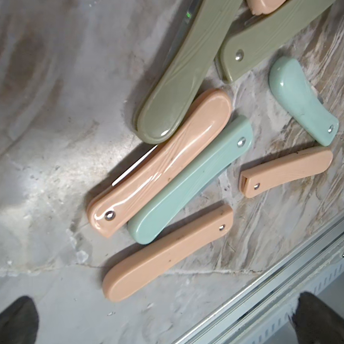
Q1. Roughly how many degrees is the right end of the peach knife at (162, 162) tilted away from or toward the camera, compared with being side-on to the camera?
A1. 6 degrees away

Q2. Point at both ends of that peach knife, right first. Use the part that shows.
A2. (230, 99) and (93, 227)

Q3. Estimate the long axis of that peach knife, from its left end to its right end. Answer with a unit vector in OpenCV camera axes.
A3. (0.75, -0.66, 0.09)

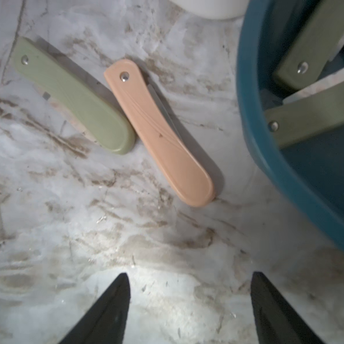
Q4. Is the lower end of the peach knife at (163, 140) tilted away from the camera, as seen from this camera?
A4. No

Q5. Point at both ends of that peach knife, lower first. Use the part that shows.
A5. (204, 206) and (114, 63)

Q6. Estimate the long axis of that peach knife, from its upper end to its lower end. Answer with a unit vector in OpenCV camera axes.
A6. (0.55, 0.82, -0.15)

